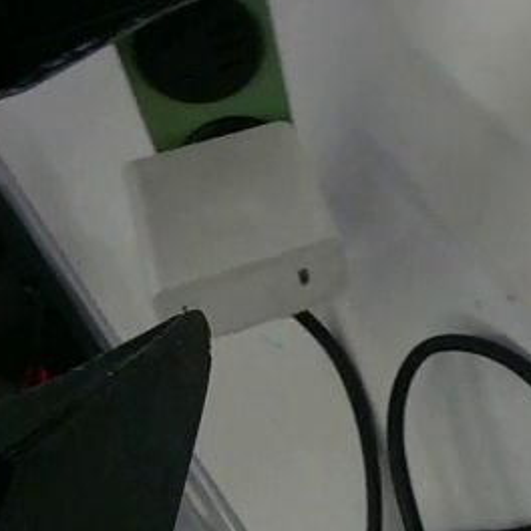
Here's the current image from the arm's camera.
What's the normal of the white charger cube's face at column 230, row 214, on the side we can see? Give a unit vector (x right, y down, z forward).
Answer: x=-0.14, y=-0.56, z=-0.82
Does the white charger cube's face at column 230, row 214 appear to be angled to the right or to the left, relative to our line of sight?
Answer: left
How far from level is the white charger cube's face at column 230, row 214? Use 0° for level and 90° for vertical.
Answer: 47 deg
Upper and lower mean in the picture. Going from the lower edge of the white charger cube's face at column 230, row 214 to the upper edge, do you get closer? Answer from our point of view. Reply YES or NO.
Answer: NO
